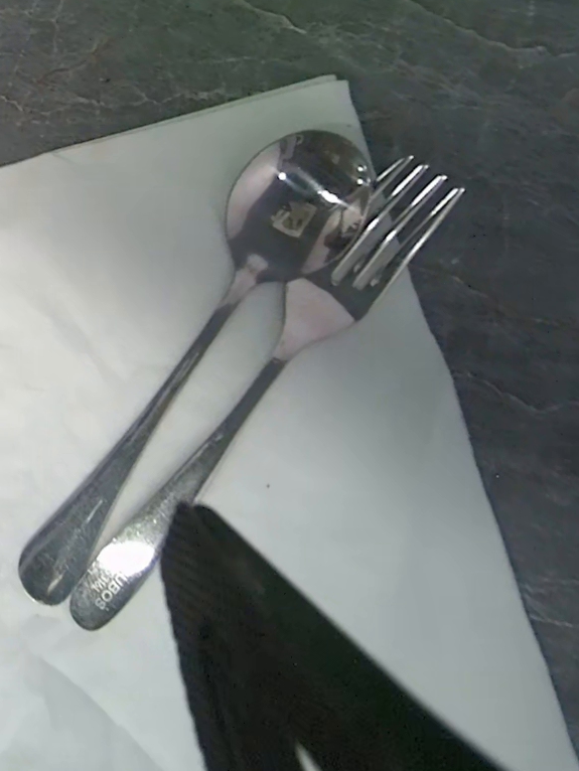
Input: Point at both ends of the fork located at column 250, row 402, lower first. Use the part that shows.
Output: column 74, row 620 and column 436, row 170
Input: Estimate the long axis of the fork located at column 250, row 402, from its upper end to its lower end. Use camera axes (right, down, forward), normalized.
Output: [-0.62, 0.78, -0.10]
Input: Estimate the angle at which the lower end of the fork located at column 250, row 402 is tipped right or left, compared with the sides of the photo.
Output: Left by 39°.
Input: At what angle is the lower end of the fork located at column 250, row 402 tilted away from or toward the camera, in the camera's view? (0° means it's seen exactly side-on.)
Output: Toward by 4°.
